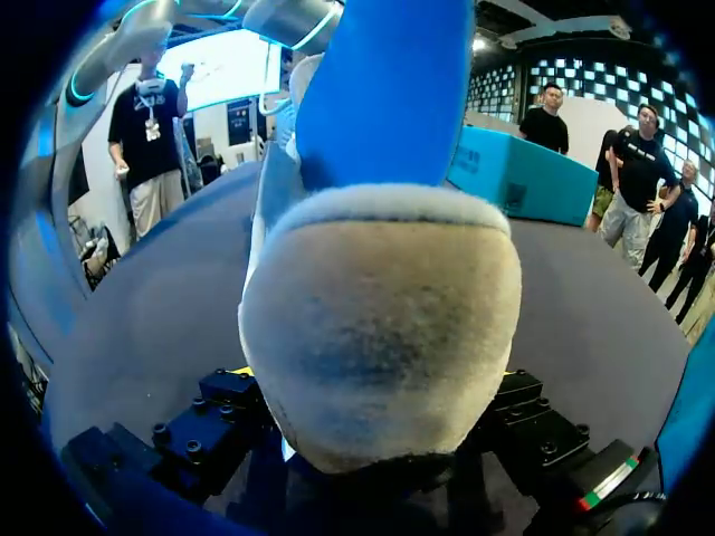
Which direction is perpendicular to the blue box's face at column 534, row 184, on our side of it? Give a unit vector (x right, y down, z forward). [0.06, 0.59, -0.81]
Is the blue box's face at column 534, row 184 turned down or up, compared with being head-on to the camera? Down.
